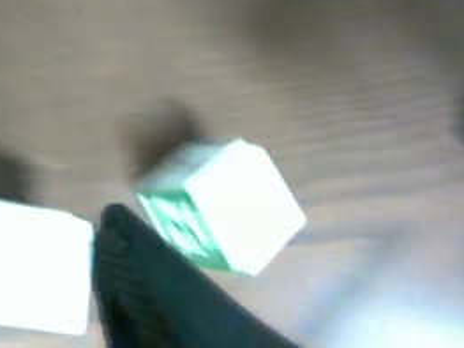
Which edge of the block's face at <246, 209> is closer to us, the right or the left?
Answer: The left edge.
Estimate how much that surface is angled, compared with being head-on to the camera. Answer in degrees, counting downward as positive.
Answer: -2
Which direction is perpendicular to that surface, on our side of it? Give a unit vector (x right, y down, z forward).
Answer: x=0.69, y=-0.07, z=-0.72
